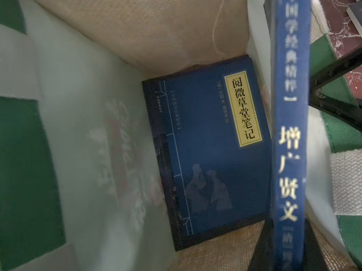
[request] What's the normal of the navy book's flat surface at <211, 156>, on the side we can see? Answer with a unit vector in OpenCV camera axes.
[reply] [-0.37, -0.03, -0.93]
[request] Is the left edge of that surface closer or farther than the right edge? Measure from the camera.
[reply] Farther.
